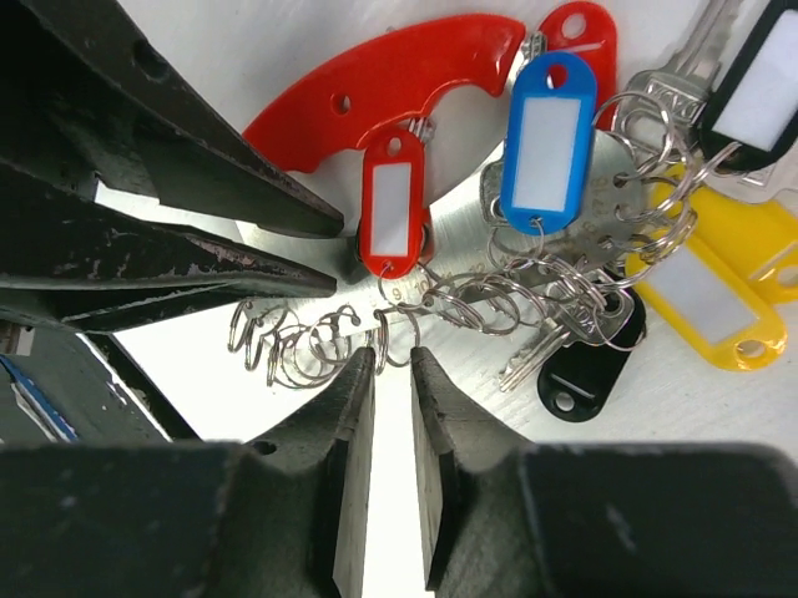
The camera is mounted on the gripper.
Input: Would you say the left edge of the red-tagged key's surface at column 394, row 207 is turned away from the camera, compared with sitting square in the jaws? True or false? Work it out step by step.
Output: Normal (right, down, forward): x=-0.37, y=0.11, z=-0.92
Line between the fingertips: x=1.00, y=0.00, z=0.01
Result: true
